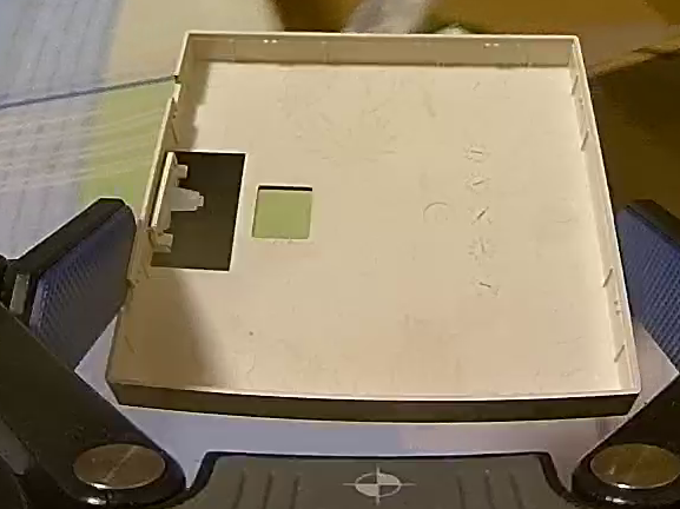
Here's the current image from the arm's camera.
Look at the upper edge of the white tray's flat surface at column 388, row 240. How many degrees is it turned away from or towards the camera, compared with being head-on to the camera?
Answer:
Away from the camera by 32 deg
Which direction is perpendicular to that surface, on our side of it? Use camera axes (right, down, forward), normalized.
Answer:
(-0.02, -0.52, -0.86)
